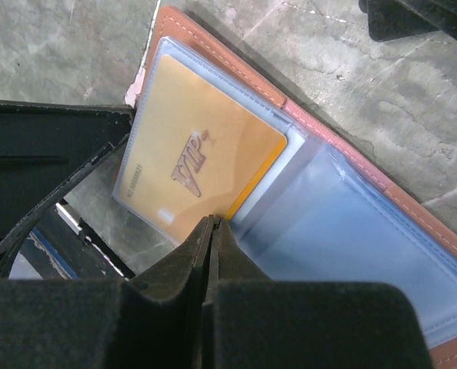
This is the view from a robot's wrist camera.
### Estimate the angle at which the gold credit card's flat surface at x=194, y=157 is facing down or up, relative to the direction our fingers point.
up by 20°

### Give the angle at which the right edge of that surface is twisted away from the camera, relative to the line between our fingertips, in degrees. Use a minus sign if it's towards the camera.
-28

